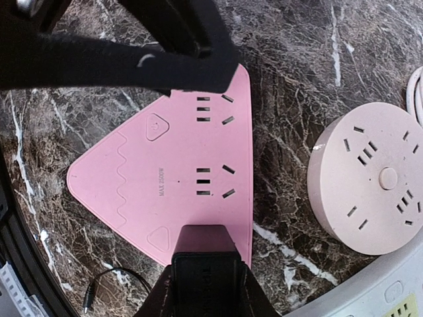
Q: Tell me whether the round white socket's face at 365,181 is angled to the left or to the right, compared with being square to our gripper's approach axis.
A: To the left.
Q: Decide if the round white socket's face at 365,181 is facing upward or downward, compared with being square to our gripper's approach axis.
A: Upward.
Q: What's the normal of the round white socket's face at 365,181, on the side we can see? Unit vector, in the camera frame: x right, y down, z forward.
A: [-0.15, -0.08, -0.99]
